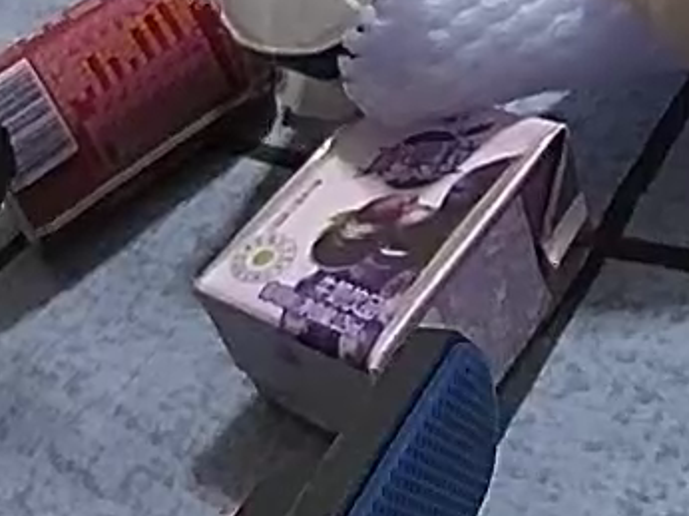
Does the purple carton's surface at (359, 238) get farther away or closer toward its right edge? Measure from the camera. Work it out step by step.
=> Normal (right, down, forward): (-0.33, -0.71, -0.63)
Result: Closer
